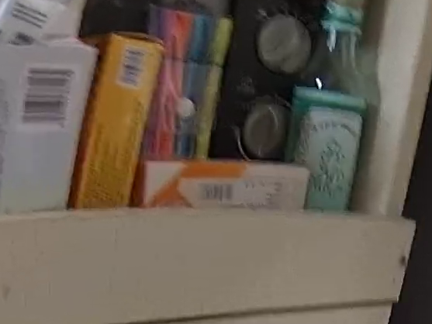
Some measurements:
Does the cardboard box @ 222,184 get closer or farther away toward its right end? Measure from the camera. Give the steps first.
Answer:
Ends: right 308,188; left 135,183
Axis, left to right (right, down, forward): [0.84, 0.05, 0.55]
Result: Farther away.
